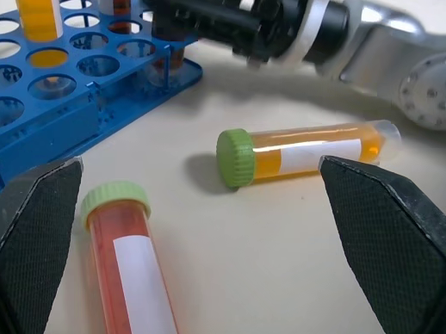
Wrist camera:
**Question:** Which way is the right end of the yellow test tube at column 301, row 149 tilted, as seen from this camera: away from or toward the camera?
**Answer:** Away from the camera.

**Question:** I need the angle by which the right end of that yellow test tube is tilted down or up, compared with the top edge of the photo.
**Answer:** 10° up.

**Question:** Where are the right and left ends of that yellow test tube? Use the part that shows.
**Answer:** column 399, row 132 and column 218, row 163

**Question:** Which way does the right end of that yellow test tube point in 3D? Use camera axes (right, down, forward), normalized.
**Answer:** (0.92, -0.16, 0.36)

